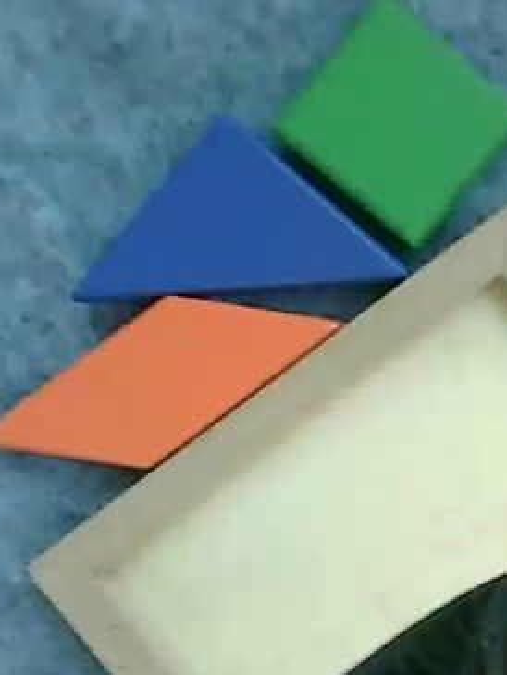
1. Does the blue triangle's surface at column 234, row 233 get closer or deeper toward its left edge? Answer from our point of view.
Deeper
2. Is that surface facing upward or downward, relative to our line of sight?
Up
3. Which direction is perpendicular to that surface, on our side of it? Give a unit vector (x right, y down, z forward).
[-0.27, -0.08, -0.96]
